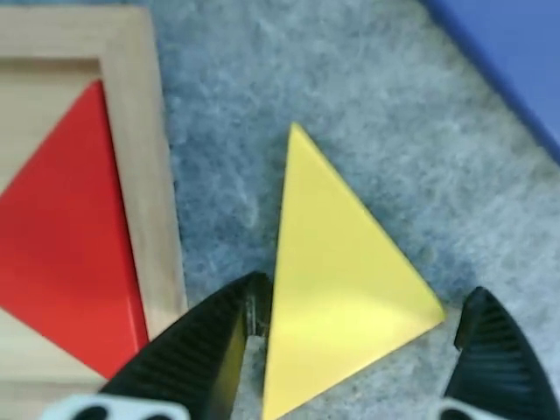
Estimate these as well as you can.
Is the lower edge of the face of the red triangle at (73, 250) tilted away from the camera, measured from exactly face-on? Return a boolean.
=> true
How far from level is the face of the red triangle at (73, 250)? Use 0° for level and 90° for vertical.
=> 0°
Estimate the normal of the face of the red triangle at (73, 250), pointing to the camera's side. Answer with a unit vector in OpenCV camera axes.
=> [-0.04, 0.38, -0.92]
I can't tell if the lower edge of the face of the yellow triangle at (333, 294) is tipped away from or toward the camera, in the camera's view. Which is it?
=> away
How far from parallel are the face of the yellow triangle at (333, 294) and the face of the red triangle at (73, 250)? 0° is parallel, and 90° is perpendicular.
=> 3°
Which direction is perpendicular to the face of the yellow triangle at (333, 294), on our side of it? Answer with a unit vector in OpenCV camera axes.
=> [-0.07, 0.34, -0.94]
